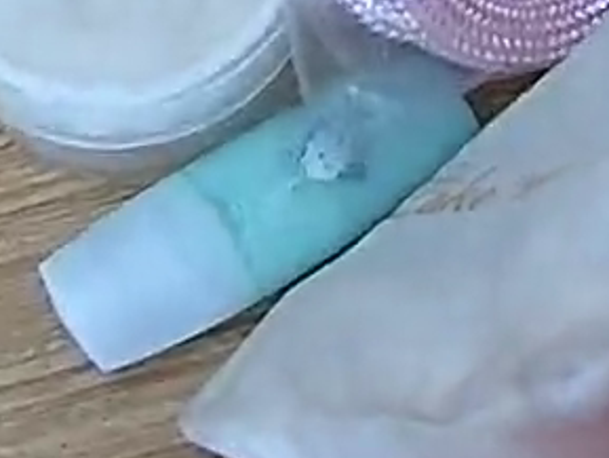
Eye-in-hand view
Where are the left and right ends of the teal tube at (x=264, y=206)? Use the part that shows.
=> (x=65, y=335) and (x=458, y=69)
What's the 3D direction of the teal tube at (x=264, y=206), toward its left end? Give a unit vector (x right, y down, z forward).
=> (-0.81, 0.58, -0.10)
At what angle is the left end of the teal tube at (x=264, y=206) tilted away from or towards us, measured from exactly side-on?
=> 5 degrees towards
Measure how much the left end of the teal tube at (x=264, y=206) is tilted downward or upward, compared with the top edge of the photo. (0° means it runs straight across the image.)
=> 34 degrees down
